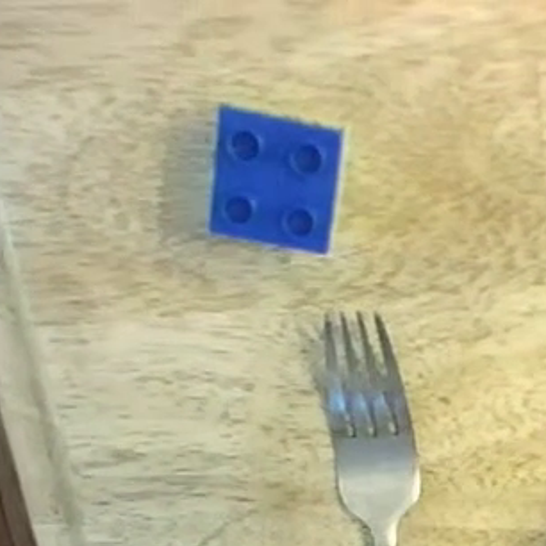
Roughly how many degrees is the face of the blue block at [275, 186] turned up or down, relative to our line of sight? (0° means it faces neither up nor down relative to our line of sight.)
Down by 5 deg.
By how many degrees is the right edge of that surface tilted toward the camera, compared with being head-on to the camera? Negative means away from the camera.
8
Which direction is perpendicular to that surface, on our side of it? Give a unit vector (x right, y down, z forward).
x=-0.14, y=0.14, z=-0.98
